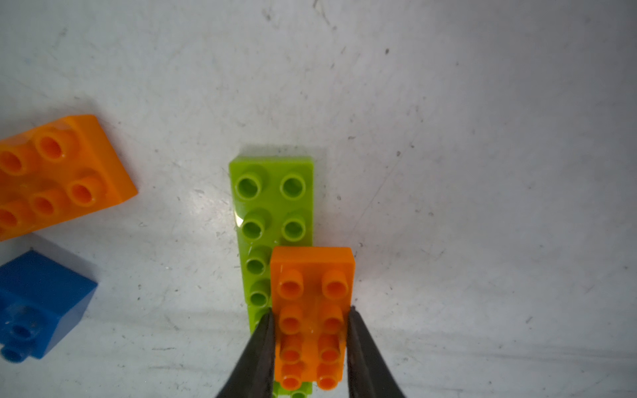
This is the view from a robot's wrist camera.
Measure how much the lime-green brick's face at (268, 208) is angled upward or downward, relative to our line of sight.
23 degrees downward.
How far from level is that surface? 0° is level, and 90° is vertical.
1 degree.
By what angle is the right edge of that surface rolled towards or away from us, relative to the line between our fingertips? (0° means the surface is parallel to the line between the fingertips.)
3 degrees away from us.
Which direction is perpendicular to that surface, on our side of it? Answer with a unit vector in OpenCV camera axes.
(0.06, 0.34, -0.94)
